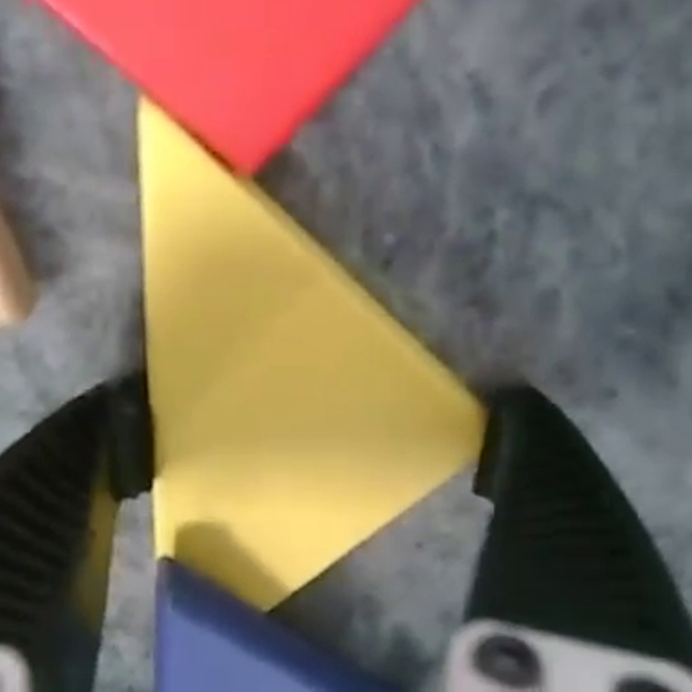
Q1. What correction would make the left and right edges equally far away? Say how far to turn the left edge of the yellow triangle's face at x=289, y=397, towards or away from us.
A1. Turn it 4 degrees away from us.

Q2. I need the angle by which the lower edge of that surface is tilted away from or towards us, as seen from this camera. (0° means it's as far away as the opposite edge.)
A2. 36 degrees away.

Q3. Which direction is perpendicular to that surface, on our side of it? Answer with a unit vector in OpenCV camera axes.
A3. (0.12, 0.53, -0.84)

